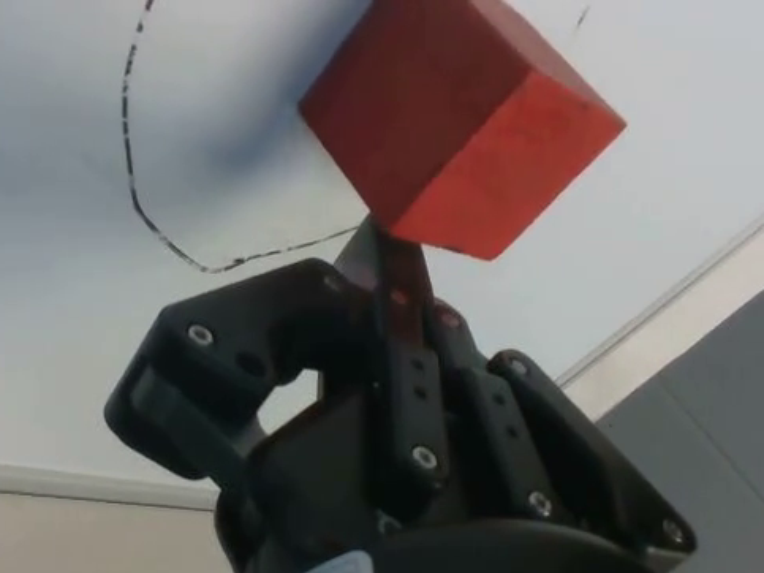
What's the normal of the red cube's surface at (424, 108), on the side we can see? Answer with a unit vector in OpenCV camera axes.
(-0.70, -0.09, -0.71)
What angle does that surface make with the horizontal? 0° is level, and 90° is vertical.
88 deg
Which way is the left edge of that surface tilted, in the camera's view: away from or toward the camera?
away
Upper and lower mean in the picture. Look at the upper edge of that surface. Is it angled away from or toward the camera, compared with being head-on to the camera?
away
